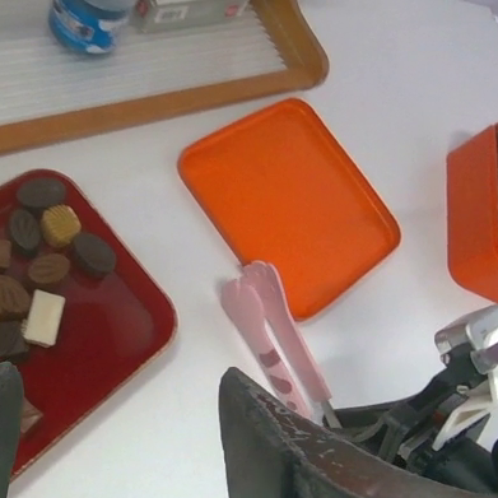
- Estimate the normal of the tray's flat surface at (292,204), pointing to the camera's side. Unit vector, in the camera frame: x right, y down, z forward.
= [0.51, -0.39, -0.77]
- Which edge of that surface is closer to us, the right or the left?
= Left
